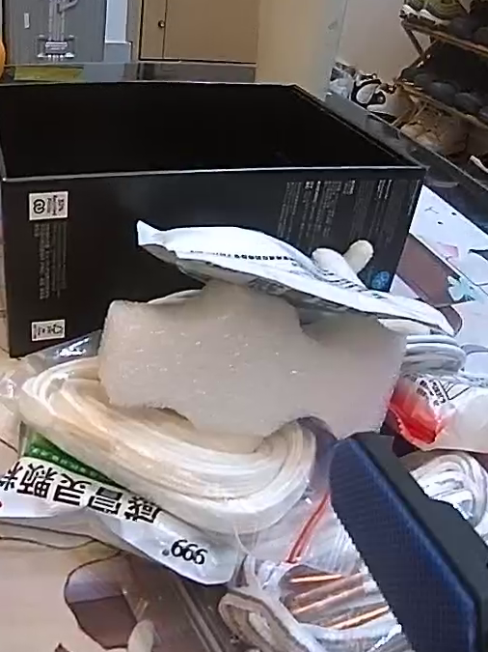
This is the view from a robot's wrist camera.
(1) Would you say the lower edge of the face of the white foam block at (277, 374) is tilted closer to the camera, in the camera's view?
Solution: nope
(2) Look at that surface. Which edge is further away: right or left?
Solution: right
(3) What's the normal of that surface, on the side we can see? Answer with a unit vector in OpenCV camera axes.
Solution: [0.46, 0.23, -0.86]
